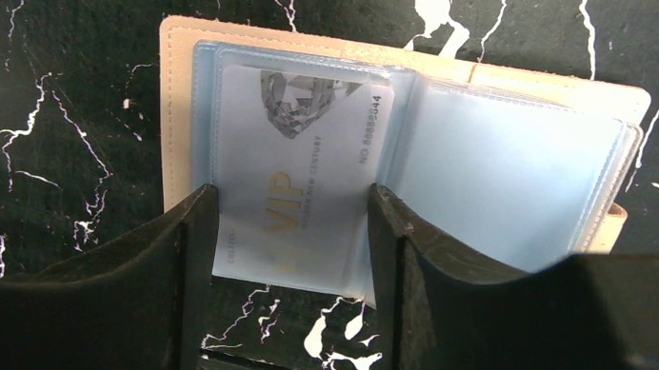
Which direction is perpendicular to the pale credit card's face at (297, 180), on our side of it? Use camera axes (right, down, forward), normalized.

(-0.03, 0.51, -0.86)

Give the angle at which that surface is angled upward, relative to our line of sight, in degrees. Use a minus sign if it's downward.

-30

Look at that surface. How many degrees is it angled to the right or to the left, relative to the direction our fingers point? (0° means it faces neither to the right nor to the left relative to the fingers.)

Left by 4 deg.

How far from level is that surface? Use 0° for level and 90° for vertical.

2 deg.

